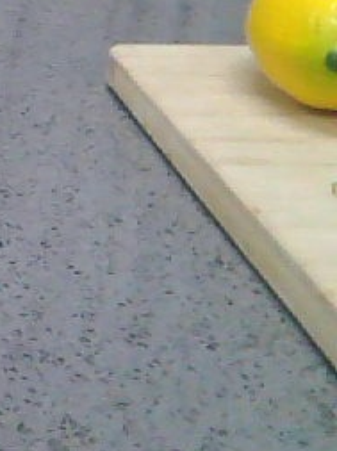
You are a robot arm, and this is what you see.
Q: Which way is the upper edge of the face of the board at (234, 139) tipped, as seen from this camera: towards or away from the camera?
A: Away from the camera.
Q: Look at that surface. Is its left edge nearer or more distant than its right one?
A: Nearer.
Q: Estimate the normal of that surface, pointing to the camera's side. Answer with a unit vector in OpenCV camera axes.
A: (0.16, -0.85, -0.50)
